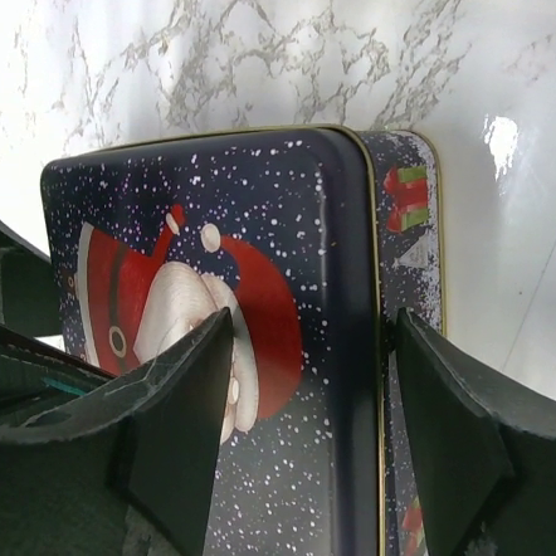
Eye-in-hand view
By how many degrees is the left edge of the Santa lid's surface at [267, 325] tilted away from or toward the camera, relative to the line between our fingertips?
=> 38 degrees away
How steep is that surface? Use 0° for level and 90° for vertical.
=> 1 degree
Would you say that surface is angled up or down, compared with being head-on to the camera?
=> Down
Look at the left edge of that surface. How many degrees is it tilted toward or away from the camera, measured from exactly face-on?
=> 46 degrees away
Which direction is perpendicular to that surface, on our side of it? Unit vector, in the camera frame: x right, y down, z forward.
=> [-0.68, 0.20, -0.71]
